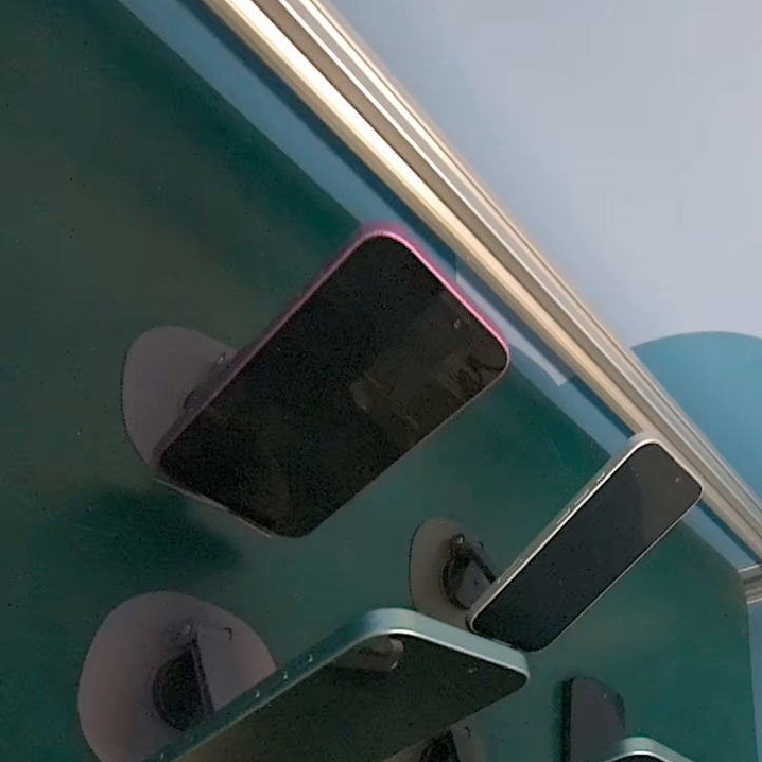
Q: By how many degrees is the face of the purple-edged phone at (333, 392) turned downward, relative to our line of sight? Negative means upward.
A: 39
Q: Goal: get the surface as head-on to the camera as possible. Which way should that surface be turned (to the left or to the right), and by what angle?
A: turn it to the right by 5 deg
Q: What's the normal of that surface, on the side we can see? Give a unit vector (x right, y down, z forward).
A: x=-0.03, y=0.61, z=-0.79
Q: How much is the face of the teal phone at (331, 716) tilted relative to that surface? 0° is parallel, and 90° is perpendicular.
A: 8 deg
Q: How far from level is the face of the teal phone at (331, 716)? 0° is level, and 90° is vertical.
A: 77 deg
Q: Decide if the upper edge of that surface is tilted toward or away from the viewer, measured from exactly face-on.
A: toward the viewer
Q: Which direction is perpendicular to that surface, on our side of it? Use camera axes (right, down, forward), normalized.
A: x=0.06, y=0.69, z=-0.72
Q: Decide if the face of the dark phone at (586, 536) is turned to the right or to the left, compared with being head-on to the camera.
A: to the right
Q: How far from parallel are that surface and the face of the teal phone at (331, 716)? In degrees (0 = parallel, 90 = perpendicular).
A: 14 deg
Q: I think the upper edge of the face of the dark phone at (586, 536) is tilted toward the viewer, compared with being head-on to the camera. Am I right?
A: yes
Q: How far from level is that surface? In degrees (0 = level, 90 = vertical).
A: 63 deg
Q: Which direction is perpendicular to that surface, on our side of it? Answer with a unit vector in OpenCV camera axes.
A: x=0.19, y=0.52, z=-0.83
